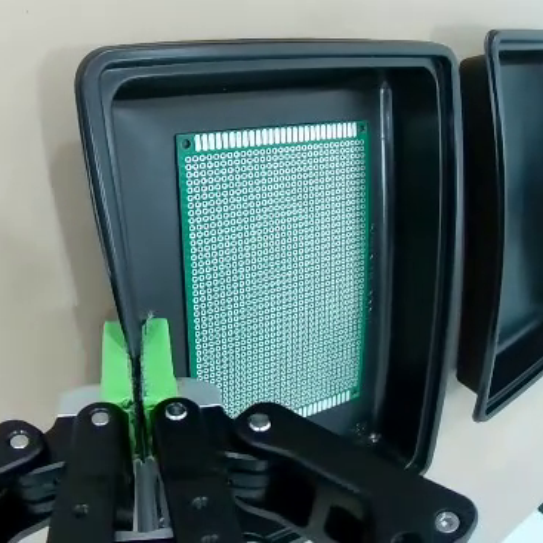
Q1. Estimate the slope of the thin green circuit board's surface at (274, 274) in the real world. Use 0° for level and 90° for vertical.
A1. 1 deg.

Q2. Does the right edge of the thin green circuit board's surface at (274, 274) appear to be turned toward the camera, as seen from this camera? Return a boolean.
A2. False

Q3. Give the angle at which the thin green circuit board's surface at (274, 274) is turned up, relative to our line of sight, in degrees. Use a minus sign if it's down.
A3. -18

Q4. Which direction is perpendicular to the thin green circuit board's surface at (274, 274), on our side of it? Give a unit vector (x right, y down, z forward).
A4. [0.53, 0.26, -0.80]

